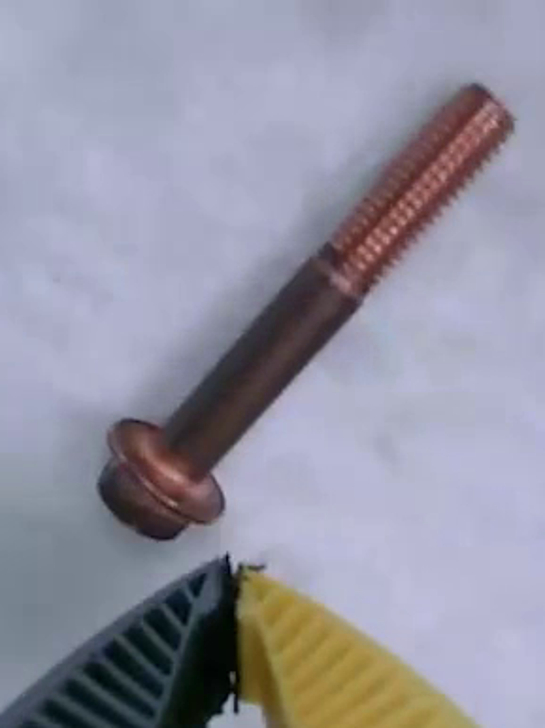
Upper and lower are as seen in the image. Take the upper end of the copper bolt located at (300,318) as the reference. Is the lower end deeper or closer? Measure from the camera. deeper
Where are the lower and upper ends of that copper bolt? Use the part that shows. (121,521) and (495,97)
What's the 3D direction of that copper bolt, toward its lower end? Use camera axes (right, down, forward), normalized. (-0.65, 0.73, 0.22)
